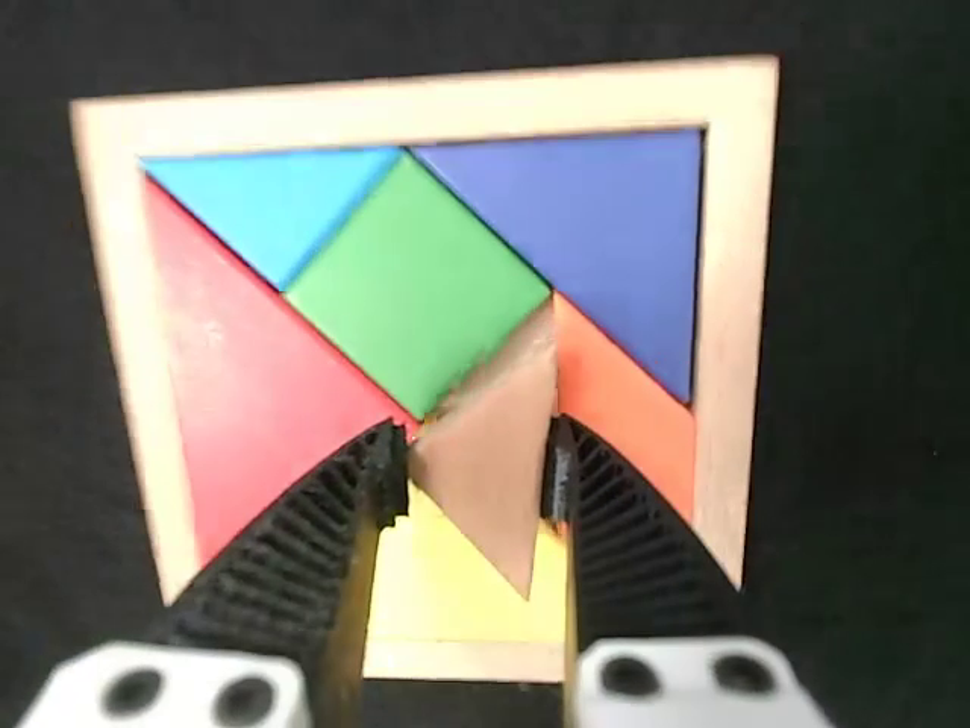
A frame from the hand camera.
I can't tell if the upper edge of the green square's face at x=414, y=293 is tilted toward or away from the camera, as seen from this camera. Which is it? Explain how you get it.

Normal (right, down, forward): x=-0.11, y=0.26, z=-0.96
Result: toward the camera

